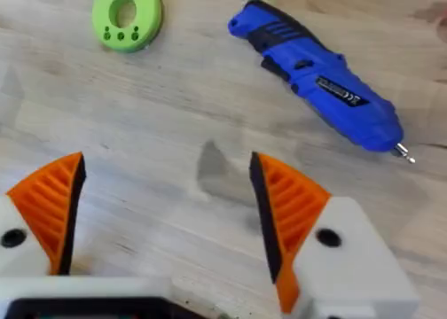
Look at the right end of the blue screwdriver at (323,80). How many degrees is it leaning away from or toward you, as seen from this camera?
toward me by 4°

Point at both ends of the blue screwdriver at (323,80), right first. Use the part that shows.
(412,164) and (242,4)

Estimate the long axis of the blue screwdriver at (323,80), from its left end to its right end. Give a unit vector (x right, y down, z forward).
[0.66, 0.75, -0.09]

